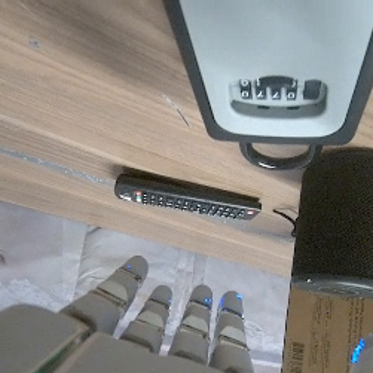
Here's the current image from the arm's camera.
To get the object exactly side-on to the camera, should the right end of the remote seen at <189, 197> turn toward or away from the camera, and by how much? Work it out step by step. Ends: right <260, 211>; left <115, 182>
Axis, left to right (right, down, forward): x=0.98, y=0.18, z=0.08
Result: Turn it toward the camera by 6°
